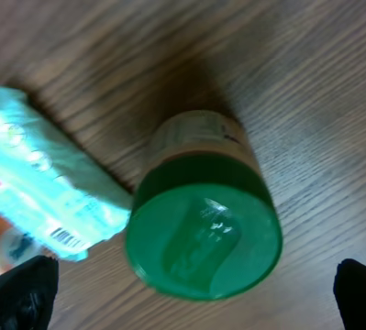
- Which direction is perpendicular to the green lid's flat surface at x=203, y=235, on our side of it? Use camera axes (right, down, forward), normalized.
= x=-0.04, y=0.45, z=-0.89
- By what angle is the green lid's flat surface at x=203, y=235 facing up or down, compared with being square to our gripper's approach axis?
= Down by 2 deg
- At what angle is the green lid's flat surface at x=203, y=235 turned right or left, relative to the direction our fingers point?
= Right by 1 deg
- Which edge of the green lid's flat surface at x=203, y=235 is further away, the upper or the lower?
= Lower
